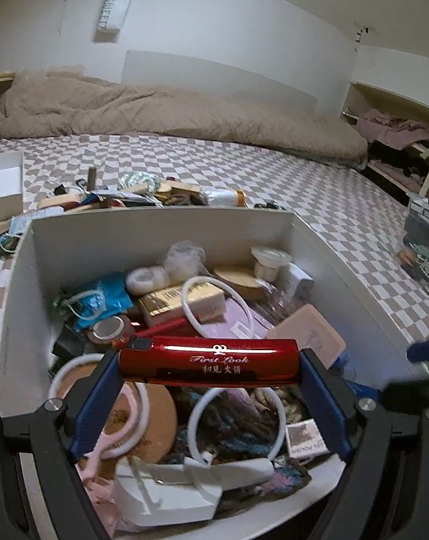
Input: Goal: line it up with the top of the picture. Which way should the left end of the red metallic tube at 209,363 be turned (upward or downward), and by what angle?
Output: turn it 1 deg down
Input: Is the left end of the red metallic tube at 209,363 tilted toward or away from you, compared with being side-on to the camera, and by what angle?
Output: 2 deg toward
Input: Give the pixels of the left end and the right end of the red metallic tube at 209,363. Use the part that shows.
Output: 118,358 and 299,362
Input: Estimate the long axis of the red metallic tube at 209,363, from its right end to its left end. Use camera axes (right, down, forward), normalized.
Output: [-1.00, -0.03, -0.04]
